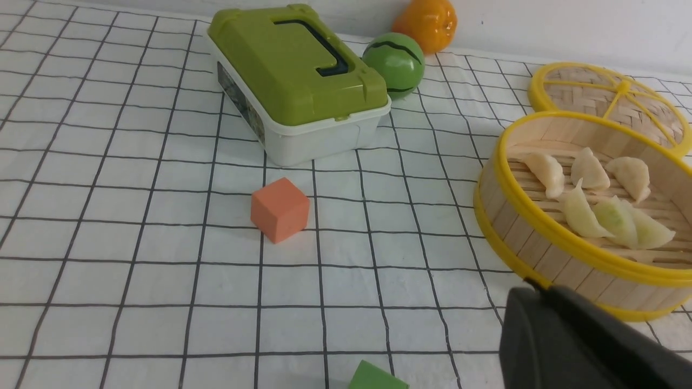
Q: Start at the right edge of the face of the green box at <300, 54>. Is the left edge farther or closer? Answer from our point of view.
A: closer
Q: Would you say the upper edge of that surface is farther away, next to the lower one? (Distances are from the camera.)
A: yes
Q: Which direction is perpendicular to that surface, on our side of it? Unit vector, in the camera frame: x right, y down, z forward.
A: x=0.21, y=-0.67, z=-0.71
